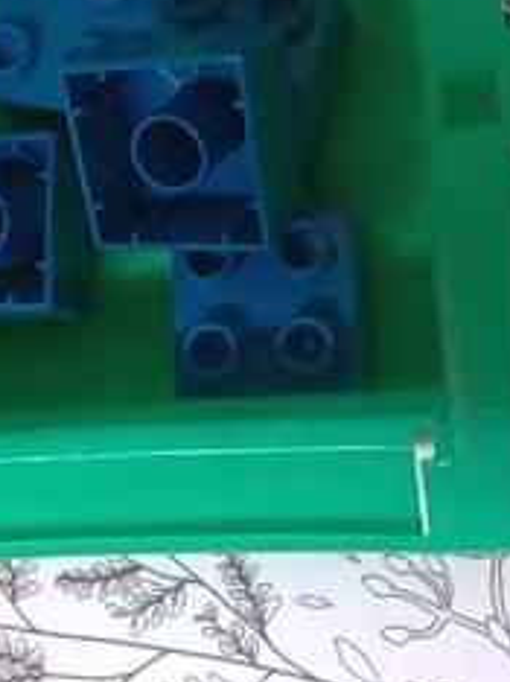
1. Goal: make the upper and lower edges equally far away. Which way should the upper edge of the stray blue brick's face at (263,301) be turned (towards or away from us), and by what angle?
Turn it towards us by 5 deg
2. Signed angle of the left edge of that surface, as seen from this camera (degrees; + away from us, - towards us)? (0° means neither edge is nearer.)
13
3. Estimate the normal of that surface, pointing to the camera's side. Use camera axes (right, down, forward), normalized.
[-0.23, -0.05, -0.97]
